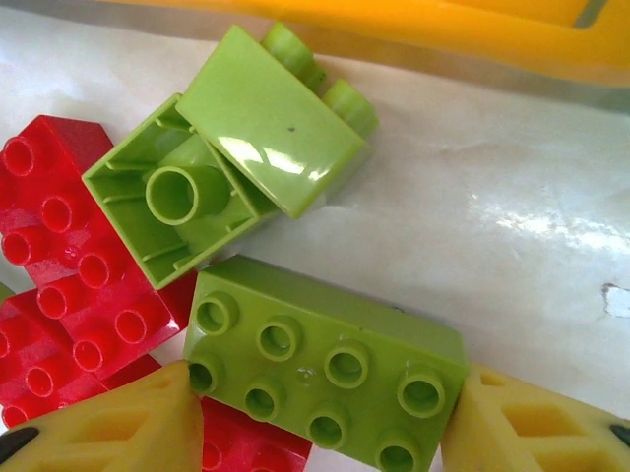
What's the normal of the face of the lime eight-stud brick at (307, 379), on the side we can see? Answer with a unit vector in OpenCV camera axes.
x=-0.23, y=0.10, z=-0.97

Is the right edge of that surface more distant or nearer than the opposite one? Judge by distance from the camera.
Nearer

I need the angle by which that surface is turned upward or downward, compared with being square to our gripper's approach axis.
Upward by 19°

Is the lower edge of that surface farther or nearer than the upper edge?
Farther

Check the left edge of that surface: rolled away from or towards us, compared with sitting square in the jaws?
Away from us

